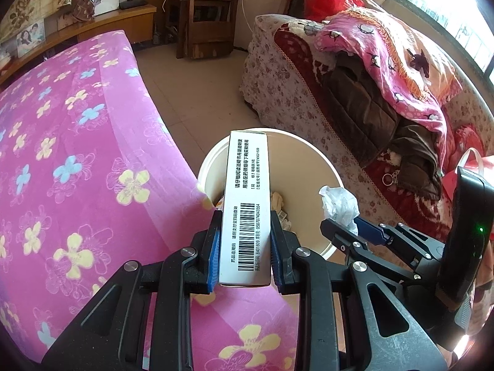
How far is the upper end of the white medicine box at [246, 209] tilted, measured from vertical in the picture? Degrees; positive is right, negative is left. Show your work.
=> Ends: upper [248, 130]; lower [244, 287]
Result: 1
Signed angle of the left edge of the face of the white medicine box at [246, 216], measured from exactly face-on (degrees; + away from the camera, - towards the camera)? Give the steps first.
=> Normal (right, down, forward): (0.13, -0.46, -0.88)
Result: -8
